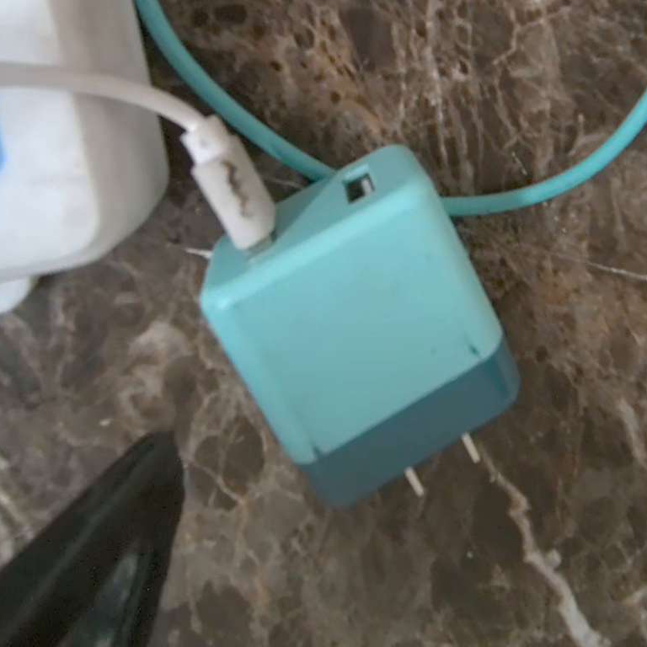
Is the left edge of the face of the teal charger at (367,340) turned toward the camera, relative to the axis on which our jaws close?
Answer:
yes
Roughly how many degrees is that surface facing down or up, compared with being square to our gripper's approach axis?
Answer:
15 degrees up
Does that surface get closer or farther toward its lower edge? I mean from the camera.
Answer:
farther
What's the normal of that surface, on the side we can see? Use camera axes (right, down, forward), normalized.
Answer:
x=0.05, y=0.48, z=-0.87
